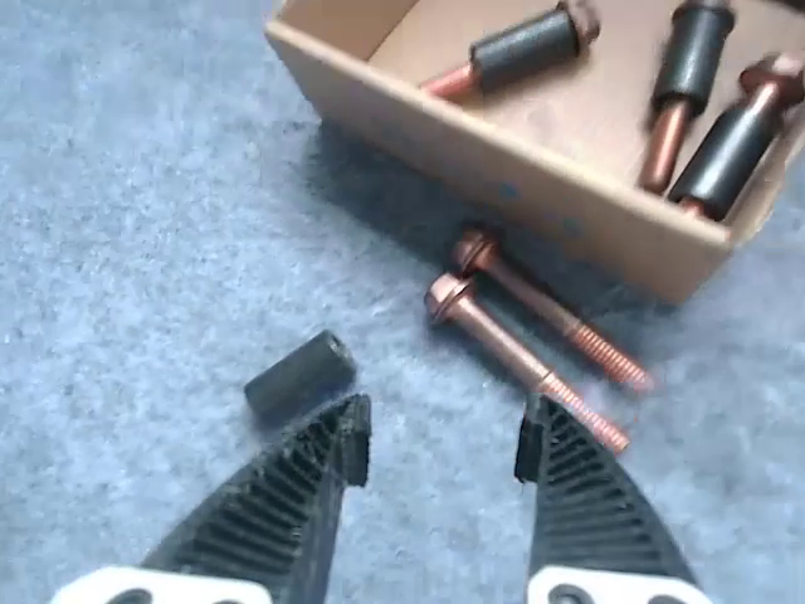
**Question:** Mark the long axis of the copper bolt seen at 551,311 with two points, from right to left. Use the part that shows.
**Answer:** 649,391 and 460,237

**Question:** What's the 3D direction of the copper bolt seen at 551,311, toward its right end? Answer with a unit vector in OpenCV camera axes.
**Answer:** x=0.71, y=0.64, z=-0.31

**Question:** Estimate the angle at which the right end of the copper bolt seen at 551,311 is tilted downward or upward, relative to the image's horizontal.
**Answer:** downward by 39 degrees

